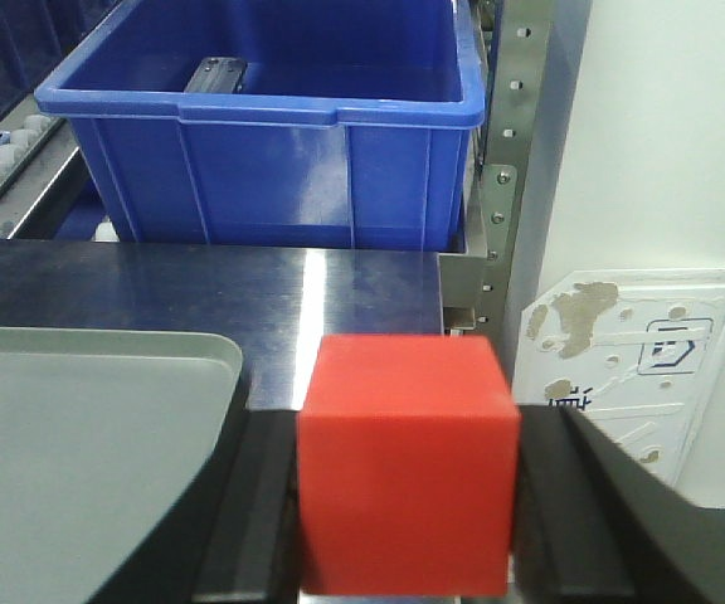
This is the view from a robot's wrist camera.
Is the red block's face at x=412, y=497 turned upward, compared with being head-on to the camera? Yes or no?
no

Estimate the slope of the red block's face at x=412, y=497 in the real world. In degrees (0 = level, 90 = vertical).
71 degrees

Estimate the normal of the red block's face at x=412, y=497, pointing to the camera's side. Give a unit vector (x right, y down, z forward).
x=0.00, y=0.30, z=-0.95

